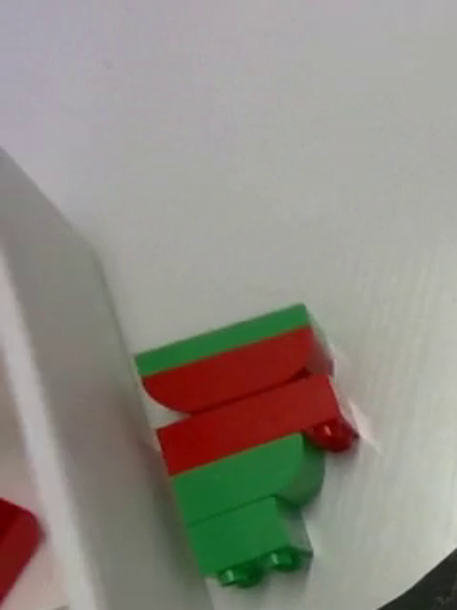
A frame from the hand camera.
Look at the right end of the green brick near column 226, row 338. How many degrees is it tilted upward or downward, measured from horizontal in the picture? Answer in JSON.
{"direction": "up", "degrees": 17}

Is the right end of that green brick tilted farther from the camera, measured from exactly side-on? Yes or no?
No.

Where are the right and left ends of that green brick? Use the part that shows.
column 309, row 313 and column 135, row 366

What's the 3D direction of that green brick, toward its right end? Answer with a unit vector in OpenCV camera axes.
[0.92, -0.34, -0.20]

